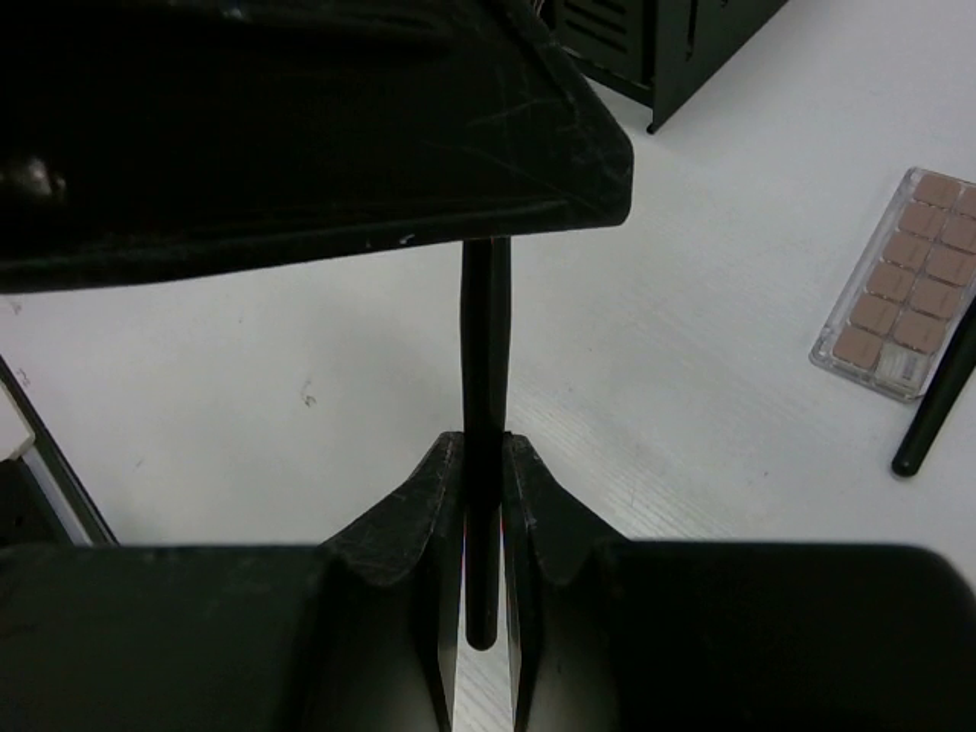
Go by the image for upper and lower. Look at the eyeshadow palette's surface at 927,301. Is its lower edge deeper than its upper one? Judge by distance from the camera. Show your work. Normal (right, down, forward): (-0.22, -0.40, -0.89)
Result: No
